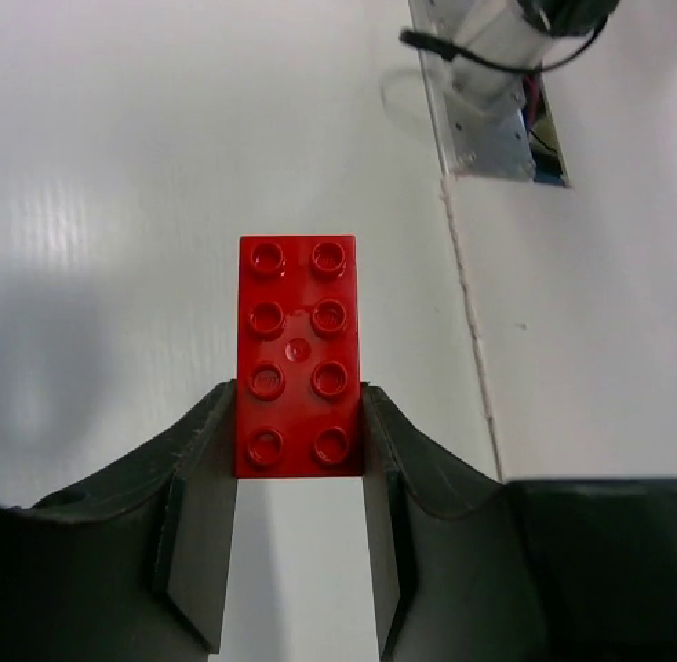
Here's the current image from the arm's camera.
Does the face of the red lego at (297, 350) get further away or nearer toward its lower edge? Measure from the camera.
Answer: Nearer
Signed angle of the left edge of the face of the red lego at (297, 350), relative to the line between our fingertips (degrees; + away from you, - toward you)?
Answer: -2
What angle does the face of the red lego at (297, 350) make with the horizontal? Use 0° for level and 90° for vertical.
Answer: 20°
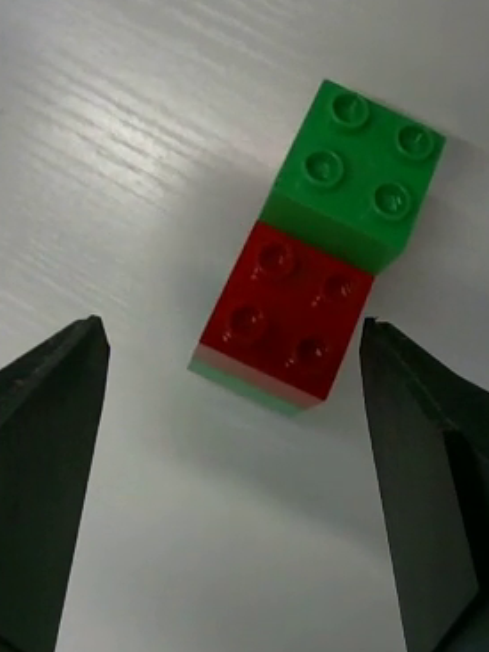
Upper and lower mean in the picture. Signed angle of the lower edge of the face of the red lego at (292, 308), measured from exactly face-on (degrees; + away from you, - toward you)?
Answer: -2
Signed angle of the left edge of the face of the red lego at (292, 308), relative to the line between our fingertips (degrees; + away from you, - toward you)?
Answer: -1
